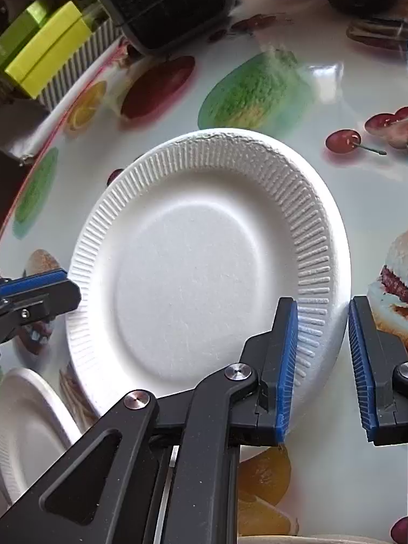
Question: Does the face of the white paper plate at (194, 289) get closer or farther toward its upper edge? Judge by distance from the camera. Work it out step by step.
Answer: Normal (right, down, forward): x=-0.53, y=-0.24, z=-0.81
Result: Farther.

